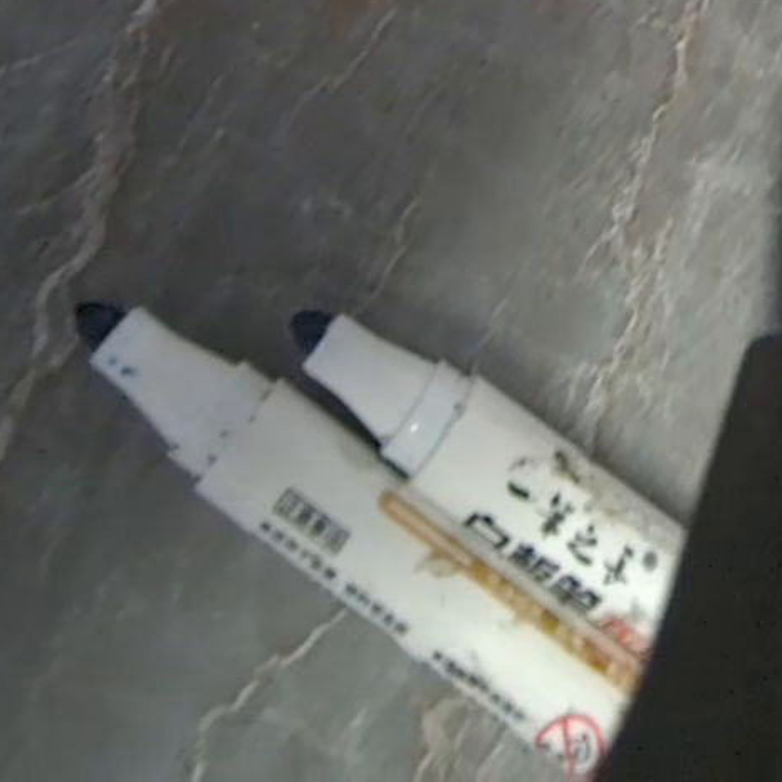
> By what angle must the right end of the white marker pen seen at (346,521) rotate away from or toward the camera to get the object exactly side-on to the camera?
turn it 5 deg toward the camera
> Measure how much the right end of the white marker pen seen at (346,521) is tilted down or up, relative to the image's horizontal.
39 deg down
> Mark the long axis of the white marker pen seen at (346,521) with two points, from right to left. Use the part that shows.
(614,737) and (79,306)
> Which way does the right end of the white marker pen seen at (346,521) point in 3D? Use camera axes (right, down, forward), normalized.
x=0.79, y=0.61, z=0.05
